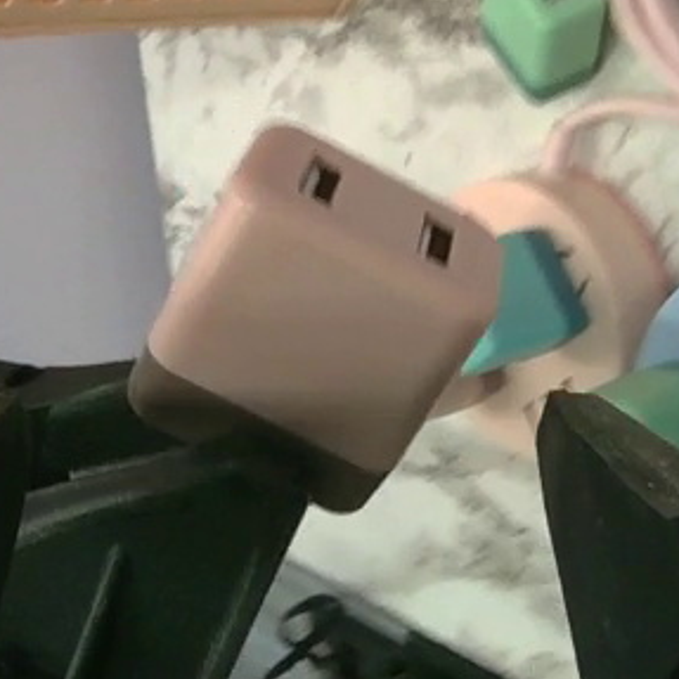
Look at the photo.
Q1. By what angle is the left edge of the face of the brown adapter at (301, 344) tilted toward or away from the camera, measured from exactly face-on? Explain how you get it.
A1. Normal (right, down, forward): (-0.14, 0.51, -0.85)
Result: 11° away

